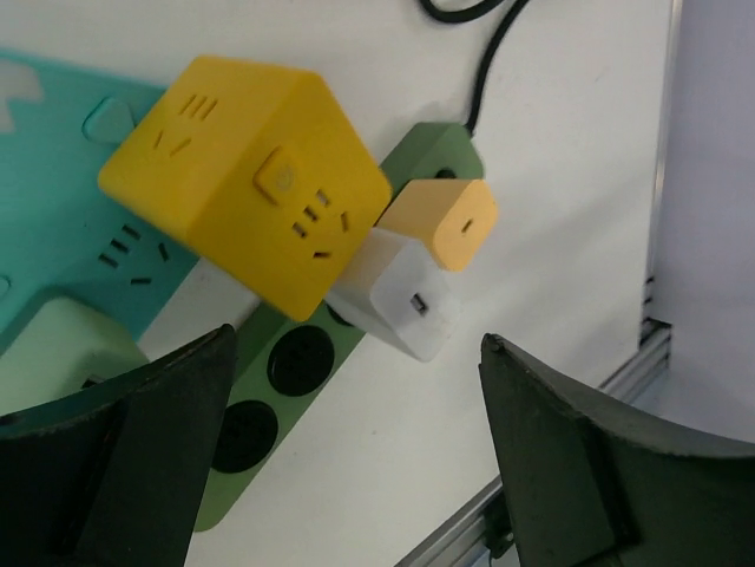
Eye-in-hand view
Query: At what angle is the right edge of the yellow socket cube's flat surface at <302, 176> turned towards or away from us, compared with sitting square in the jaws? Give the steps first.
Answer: Normal (right, down, forward): (0.68, 0.24, -0.70)
Line between the fingertips: (1.00, 0.01, 0.00)
Result: away from us by 43°
